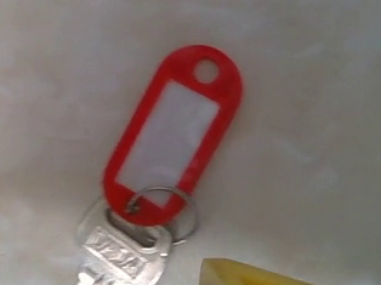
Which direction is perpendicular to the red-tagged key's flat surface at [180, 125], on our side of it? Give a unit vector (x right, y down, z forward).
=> x=-0.13, y=0.10, z=-0.99
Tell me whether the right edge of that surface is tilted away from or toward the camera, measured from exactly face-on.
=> Toward
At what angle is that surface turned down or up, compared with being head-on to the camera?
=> 4 degrees down
